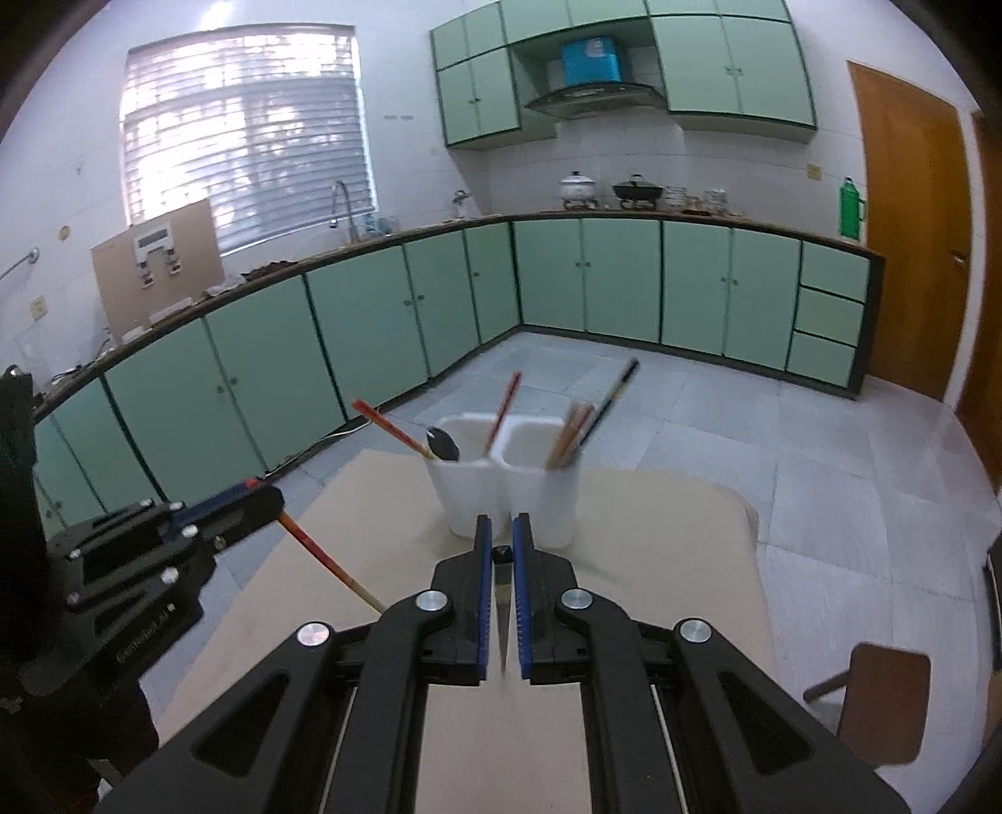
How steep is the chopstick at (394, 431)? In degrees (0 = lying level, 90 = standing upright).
57 degrees
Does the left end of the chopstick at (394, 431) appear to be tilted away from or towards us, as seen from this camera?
towards
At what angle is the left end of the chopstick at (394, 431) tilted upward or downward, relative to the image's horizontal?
up by 35 degrees
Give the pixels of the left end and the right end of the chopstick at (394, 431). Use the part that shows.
(353, 401) and (437, 460)
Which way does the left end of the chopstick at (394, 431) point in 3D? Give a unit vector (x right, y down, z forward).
[-0.54, -0.53, -0.66]
